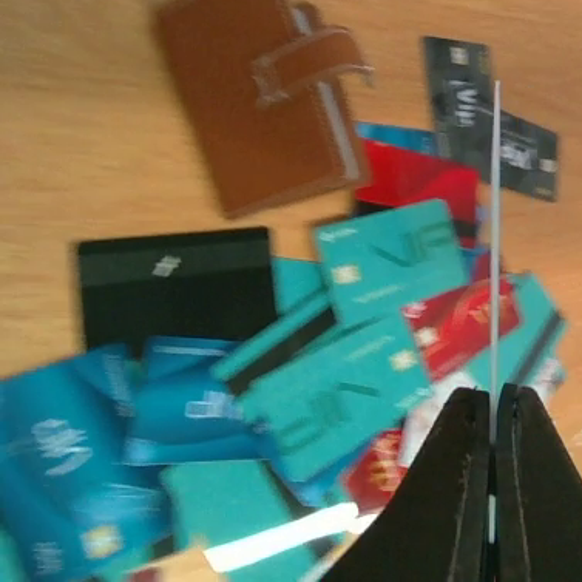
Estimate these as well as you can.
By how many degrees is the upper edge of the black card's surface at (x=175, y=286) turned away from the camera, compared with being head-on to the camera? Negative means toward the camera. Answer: 2
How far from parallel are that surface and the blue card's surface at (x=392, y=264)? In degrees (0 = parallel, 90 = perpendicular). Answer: 4°
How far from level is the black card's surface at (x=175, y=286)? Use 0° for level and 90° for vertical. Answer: 1°
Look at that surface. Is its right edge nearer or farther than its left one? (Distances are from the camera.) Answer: Farther
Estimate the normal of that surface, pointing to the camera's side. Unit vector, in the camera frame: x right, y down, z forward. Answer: [0.35, -0.03, -0.94]
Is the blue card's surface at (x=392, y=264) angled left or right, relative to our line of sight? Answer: Right
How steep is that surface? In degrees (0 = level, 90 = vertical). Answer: 5°
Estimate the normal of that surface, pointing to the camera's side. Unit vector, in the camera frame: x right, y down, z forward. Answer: [0.35, -0.09, -0.93]
